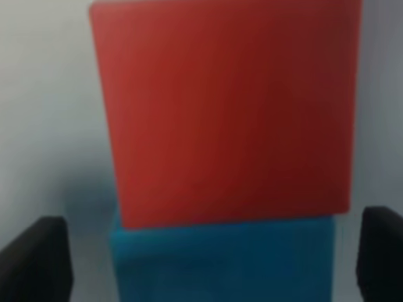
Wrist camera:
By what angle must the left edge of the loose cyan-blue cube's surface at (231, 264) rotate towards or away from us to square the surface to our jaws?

Turn it away from us by 1 deg

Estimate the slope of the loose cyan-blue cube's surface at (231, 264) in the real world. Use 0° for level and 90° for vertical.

1 deg

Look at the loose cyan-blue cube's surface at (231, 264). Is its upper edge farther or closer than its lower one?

Closer

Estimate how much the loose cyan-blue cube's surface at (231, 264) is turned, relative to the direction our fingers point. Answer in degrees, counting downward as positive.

0

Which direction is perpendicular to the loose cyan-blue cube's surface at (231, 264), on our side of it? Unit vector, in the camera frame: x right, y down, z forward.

x=0.05, y=0.46, z=-0.89

